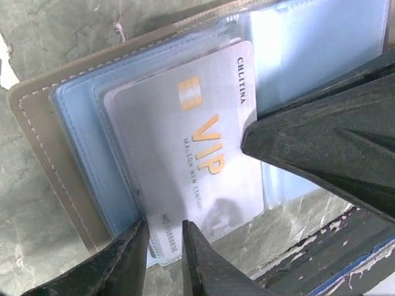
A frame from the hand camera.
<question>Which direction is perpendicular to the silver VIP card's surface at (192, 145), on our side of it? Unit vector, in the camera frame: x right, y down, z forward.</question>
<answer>x=0.48, y=0.41, z=-0.77</answer>
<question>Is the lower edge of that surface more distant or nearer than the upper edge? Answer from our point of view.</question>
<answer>more distant</answer>
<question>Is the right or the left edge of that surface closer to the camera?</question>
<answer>the left edge</answer>
